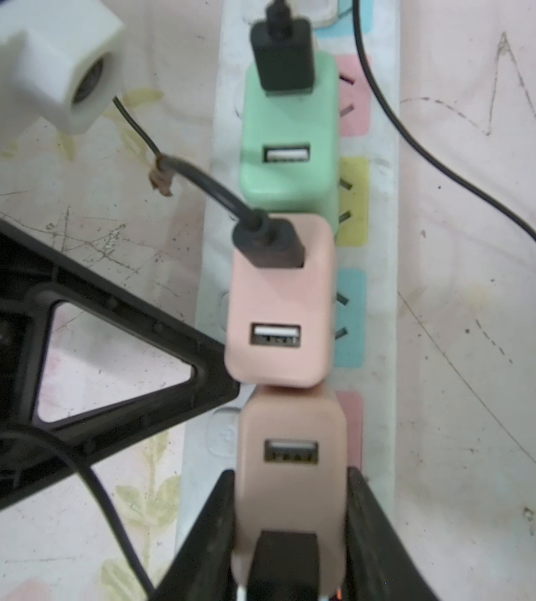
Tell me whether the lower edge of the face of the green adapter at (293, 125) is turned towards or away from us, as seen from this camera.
Towards.
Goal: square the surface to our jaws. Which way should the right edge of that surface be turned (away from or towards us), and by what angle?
Turn it 7 degrees away from us.
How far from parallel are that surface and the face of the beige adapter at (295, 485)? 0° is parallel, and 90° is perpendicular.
4 degrees.
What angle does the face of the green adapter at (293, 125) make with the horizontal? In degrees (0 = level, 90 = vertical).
1 degree.
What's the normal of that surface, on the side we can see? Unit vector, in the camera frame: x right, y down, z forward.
[-0.18, -0.13, -0.98]
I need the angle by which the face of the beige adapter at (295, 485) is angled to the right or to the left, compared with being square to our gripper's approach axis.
4 degrees left.
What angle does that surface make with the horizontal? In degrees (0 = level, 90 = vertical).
4 degrees.
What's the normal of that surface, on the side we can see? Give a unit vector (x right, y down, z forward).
[-0.11, -0.15, -0.98]
